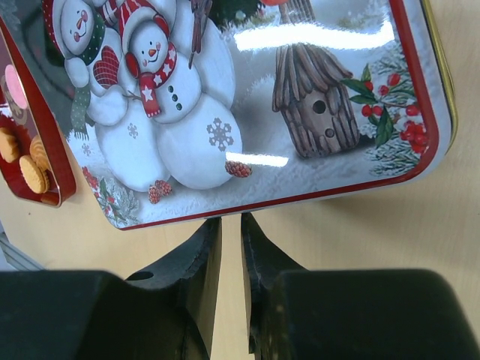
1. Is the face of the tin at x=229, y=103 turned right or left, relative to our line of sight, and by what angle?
Left by 33 degrees.
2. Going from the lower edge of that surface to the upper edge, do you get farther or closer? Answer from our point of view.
Closer.
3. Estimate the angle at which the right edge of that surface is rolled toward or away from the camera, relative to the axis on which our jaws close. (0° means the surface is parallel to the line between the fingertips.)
Toward by 31 degrees.
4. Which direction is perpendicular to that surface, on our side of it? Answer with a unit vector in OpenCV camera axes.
x=-0.51, y=0.38, z=-0.77
